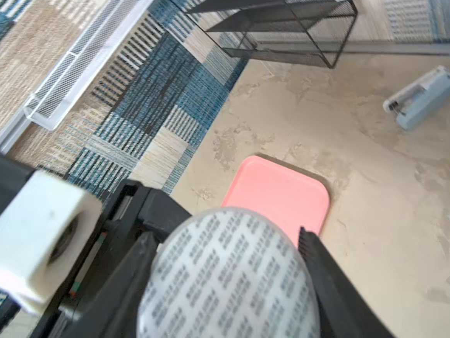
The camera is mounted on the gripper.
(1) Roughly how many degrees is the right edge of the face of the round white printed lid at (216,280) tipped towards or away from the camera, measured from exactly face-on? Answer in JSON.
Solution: {"direction": "towards", "degrees": 3}
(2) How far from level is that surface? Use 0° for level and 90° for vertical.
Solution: 37 degrees.
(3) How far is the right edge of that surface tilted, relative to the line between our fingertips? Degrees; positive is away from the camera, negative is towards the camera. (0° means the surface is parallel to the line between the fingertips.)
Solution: -1
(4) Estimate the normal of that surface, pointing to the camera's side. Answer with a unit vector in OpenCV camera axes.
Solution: [-0.03, -0.42, -0.91]
